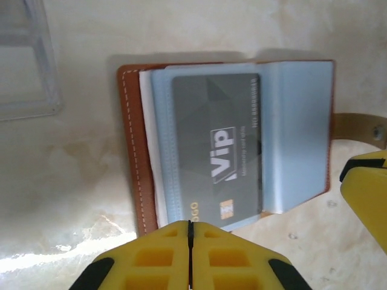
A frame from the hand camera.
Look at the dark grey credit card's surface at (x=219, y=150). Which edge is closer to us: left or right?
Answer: The left edge.
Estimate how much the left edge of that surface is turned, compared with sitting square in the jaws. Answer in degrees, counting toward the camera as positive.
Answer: 27
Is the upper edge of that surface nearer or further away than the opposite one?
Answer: Nearer.
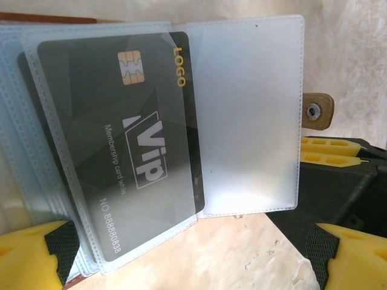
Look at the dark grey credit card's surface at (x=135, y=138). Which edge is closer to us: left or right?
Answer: The left edge.
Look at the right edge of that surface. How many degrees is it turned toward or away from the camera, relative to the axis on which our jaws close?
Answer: Away from the camera by 39 deg.
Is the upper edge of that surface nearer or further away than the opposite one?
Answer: Nearer.
